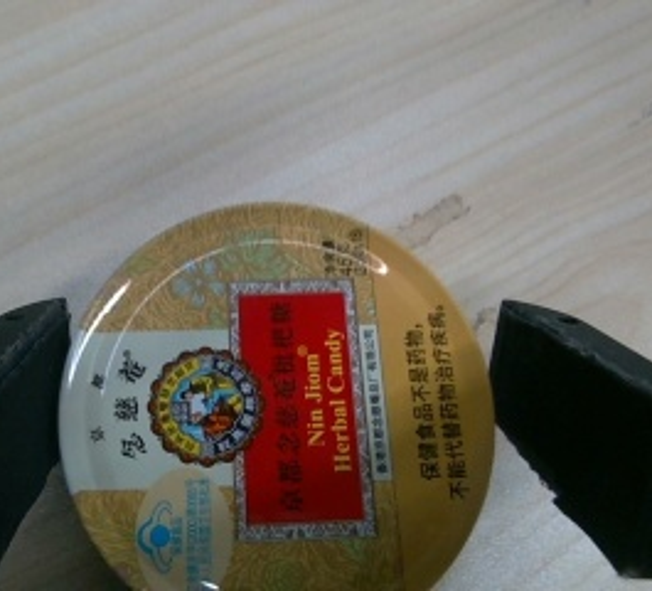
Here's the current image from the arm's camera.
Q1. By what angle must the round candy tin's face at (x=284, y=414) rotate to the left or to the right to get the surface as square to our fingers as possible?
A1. turn it right by 1°

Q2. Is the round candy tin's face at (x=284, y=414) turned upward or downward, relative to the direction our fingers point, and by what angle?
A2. up by 32°

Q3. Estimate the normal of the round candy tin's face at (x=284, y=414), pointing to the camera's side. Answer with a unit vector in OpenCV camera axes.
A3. (0.15, -0.24, -0.96)

